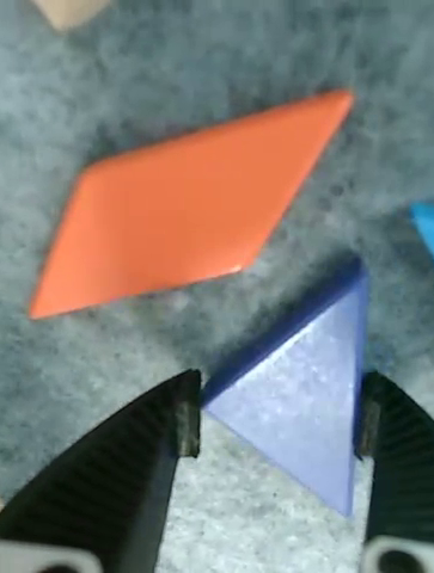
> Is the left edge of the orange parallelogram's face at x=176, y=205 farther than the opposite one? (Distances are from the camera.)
Yes
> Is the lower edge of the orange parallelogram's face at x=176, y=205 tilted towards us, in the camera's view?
No
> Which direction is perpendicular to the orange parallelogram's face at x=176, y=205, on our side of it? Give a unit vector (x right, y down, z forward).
(-0.14, 0.49, -0.86)
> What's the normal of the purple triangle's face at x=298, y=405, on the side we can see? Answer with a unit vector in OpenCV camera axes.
(-0.16, 0.45, -0.88)
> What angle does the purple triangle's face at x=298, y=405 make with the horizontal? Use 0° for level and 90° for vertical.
1°
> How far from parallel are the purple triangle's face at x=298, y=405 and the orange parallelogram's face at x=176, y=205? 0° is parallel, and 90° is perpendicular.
3°
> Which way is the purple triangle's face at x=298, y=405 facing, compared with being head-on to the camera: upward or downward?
Down
